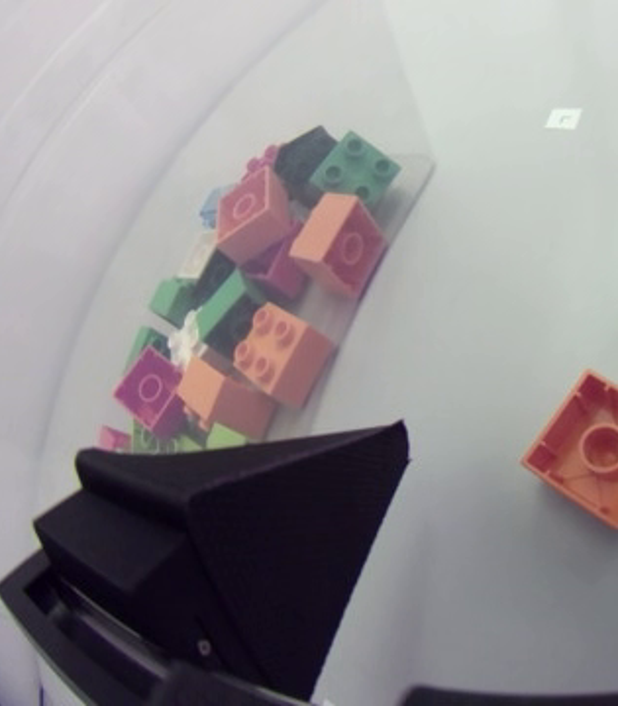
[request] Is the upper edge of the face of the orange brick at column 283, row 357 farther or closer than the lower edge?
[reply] closer
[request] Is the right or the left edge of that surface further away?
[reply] the right edge
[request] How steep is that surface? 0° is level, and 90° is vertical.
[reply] 84°
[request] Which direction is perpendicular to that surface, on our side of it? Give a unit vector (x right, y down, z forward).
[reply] x=0.73, y=0.23, z=-0.65
